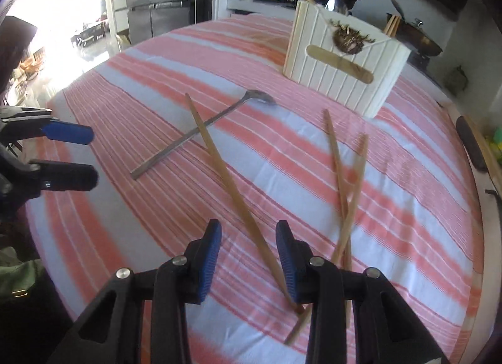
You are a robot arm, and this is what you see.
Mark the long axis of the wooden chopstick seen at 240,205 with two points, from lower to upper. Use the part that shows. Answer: 300,314 and 186,93
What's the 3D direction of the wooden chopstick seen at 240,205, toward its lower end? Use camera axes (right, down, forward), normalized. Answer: x=0.45, y=0.79, z=-0.42
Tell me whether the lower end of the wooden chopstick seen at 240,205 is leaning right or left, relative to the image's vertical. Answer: right
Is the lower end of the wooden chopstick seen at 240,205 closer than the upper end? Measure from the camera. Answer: yes
